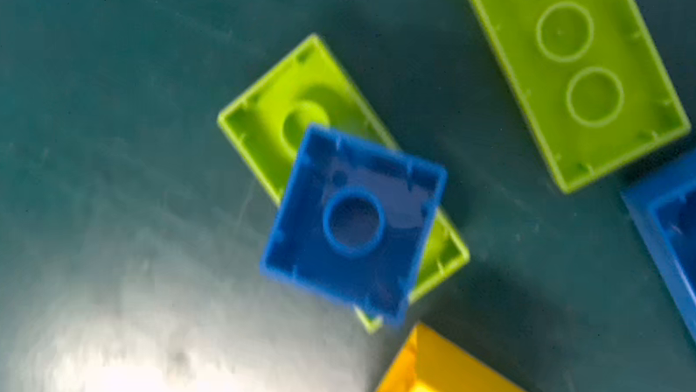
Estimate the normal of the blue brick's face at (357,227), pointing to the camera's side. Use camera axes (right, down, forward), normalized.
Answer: [-0.03, 0.04, -1.00]
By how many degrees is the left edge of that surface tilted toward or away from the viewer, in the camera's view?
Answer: Away from the viewer by 1°.
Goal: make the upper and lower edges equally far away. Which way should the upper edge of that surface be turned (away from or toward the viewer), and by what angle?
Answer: Turn it away from the viewer by 5°.
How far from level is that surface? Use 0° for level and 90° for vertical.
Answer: 9°.
